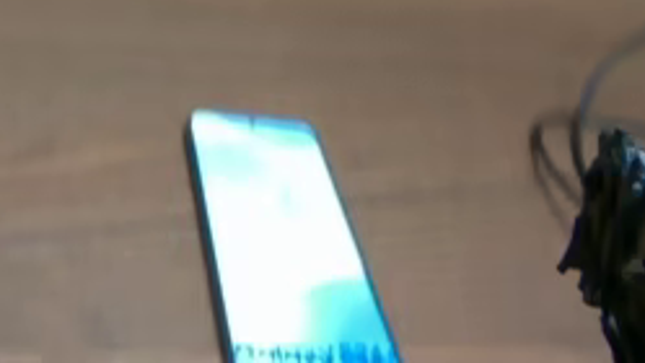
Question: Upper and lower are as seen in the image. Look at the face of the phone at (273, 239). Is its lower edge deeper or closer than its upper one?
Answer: closer

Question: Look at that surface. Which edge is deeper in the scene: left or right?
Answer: right

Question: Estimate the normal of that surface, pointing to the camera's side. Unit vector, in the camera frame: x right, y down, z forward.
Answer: [0.31, -0.71, -0.63]

